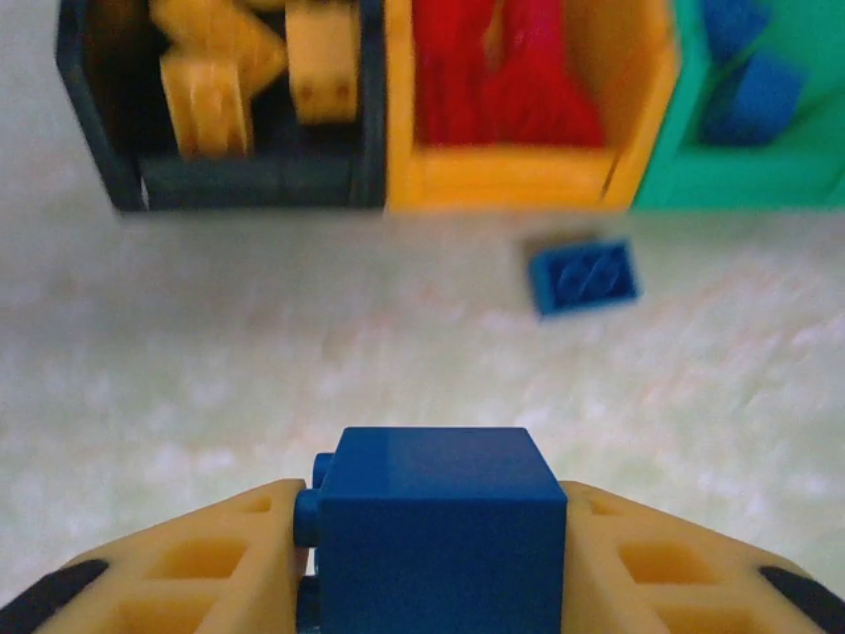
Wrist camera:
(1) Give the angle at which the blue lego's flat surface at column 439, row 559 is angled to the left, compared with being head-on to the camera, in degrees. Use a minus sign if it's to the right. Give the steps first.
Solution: Normal (right, down, forward): [0.03, 0.14, -0.99]
Result: -4
